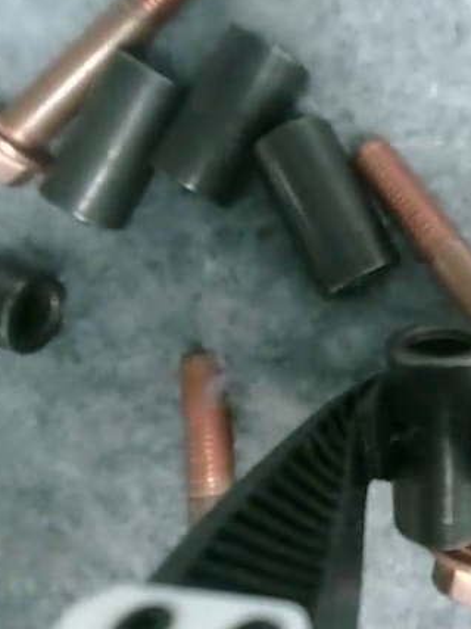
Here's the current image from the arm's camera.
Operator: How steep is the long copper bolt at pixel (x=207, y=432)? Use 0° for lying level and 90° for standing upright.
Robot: 5 degrees.
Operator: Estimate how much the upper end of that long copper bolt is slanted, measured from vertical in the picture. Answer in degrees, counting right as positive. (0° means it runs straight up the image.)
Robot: -3
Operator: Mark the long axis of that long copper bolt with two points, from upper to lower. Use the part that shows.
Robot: (x=203, y=349) and (x=211, y=520)
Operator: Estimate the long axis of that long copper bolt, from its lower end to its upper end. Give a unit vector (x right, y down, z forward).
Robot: x=-0.06, y=-1.00, z=0.08
